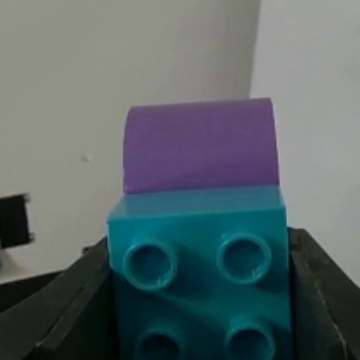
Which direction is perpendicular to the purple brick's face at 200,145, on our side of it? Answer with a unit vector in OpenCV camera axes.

[-0.04, -0.50, -0.87]

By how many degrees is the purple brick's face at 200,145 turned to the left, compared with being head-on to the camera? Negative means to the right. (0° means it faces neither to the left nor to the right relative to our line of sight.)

1

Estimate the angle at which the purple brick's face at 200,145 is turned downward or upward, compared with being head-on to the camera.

33 degrees upward

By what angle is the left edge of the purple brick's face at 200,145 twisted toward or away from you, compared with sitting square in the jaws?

3 degrees toward me

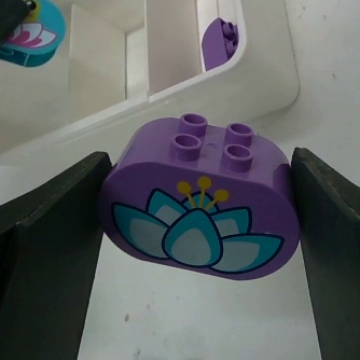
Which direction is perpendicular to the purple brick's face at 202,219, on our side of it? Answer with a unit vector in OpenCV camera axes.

[-0.15, 0.63, -0.76]

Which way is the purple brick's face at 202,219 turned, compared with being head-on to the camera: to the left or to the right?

To the left

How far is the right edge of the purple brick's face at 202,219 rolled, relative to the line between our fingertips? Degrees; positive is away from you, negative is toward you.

-5

